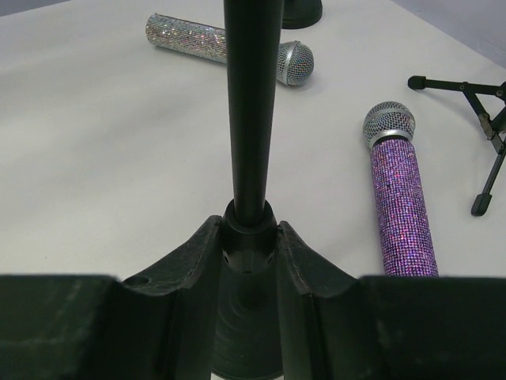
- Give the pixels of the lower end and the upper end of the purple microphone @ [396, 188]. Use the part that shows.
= [411, 276] and [382, 102]
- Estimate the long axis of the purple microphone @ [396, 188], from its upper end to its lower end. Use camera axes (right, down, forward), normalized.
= x=-0.09, y=0.87, z=-0.49
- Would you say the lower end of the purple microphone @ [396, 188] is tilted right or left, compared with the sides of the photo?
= right
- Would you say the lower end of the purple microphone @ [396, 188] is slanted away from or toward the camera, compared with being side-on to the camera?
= toward the camera
